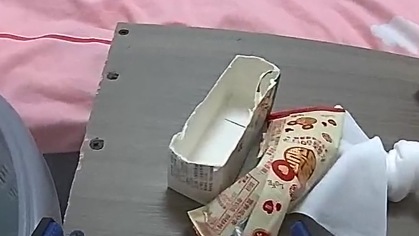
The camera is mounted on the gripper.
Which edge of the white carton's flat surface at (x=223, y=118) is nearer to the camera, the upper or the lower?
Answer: Lower
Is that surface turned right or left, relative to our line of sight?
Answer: Right
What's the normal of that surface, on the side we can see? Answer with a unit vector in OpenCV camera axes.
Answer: (0.12, -0.64, -0.76)
